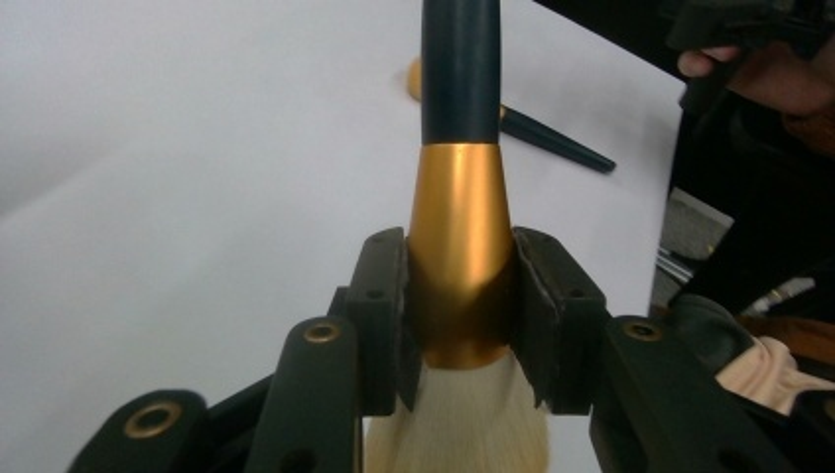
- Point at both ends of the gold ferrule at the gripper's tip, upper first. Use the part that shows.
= (x=460, y=144) and (x=457, y=368)
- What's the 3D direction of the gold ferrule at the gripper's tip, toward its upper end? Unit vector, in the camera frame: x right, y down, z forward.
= (0.01, -1.00, -0.06)
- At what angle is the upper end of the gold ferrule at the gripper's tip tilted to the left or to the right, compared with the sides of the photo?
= Right by 1 degree
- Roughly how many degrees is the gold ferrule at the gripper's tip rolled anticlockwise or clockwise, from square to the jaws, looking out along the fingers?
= 0 degrees
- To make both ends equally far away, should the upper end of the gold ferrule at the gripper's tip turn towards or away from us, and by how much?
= Turn it away from us by 6 degrees
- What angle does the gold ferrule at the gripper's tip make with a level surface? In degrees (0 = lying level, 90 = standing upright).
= 39 degrees
